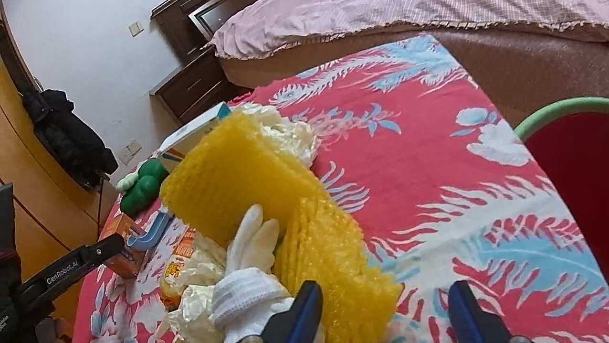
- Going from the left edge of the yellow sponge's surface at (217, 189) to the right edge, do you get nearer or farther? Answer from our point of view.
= nearer
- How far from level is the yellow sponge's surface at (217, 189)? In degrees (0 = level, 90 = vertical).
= 72 degrees
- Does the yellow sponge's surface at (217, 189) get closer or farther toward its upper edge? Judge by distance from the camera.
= closer
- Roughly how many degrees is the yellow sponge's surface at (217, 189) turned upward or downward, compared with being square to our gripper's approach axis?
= 17 degrees down
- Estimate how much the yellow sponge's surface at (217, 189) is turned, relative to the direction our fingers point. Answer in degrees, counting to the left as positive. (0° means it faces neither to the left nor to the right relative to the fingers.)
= -6
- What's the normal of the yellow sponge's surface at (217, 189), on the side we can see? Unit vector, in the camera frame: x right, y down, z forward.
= x=-0.13, y=0.40, z=-0.91
